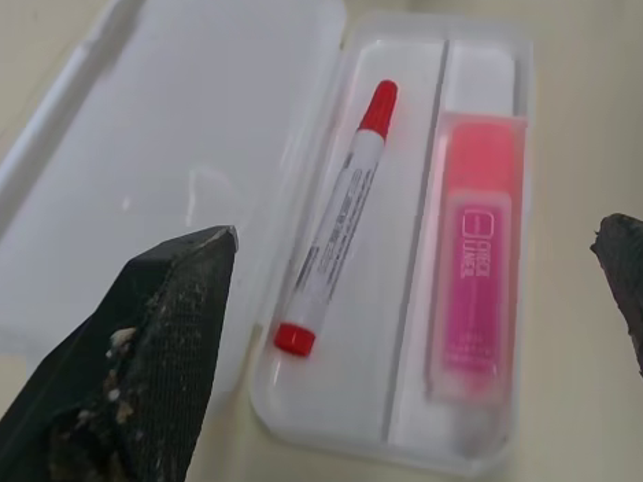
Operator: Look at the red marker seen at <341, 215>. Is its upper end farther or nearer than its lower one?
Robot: Farther.
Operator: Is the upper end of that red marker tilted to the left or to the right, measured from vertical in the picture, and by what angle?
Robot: 20° to the right.
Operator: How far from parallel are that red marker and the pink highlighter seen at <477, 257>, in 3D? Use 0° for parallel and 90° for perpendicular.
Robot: 8°.
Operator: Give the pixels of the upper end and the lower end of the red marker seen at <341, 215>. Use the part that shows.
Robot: <391, 81> and <291, 353>
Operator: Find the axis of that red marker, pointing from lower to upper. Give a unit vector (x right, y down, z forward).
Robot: [0.32, -0.87, 0.38]
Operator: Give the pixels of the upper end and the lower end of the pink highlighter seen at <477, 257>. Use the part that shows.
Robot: <486, 118> and <467, 402>
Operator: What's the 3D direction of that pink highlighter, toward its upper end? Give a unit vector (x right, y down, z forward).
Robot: [0.20, -0.90, 0.40]
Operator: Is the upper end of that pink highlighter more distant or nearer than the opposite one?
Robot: More distant.
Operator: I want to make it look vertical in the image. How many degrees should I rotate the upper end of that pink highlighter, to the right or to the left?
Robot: Turn it 4° to the left.
